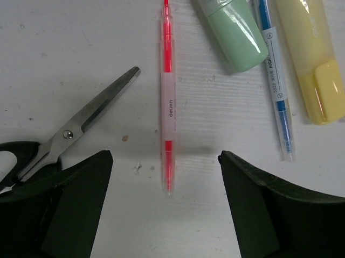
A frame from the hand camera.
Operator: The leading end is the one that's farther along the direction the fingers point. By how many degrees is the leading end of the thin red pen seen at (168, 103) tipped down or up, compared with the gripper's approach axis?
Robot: up by 58 deg
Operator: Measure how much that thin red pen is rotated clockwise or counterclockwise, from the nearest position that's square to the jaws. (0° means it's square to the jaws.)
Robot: 0 deg
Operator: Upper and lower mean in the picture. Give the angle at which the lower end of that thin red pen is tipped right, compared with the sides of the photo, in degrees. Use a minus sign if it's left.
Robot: 1
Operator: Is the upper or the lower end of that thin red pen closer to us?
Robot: the upper end
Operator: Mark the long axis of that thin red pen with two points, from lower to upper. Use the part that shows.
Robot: (169, 195) and (167, 0)
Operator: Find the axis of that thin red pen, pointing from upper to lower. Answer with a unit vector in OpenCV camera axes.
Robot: [0.01, 0.95, 0.32]
